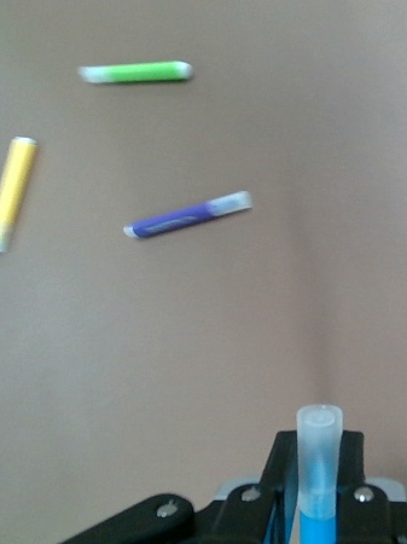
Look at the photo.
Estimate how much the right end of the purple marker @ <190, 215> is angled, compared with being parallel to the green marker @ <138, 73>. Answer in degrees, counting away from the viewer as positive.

6

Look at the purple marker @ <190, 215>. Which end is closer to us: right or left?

right

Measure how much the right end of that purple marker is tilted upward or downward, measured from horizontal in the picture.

16 deg up

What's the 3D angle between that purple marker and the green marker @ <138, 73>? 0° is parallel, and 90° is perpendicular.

18 deg

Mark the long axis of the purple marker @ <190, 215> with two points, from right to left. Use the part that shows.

<250, 198> and <125, 234>

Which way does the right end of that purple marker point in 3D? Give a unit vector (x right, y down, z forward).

x=0.81, y=-0.20, z=-0.55

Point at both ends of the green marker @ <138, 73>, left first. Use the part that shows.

<79, 76> and <192, 70>

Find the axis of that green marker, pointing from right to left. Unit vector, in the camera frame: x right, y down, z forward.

x=-0.79, y=-0.10, z=0.61

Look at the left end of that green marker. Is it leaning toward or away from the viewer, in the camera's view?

away

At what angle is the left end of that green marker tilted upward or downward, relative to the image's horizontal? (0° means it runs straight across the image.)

3 deg down

